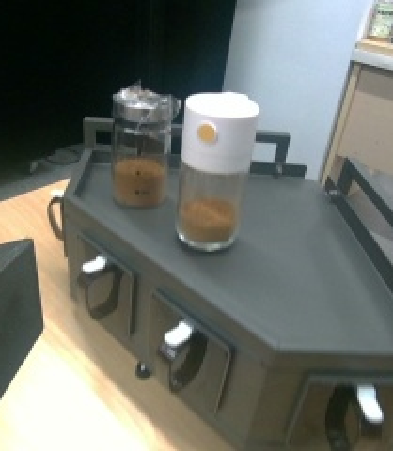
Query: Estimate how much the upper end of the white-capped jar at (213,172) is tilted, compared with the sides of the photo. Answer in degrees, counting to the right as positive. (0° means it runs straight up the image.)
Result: 8
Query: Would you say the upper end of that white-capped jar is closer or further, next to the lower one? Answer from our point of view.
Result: closer
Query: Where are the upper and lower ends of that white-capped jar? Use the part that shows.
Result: (225,92) and (202,249)
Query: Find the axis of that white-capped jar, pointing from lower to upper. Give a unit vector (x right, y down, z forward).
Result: x=0.11, y=-0.84, z=-0.53
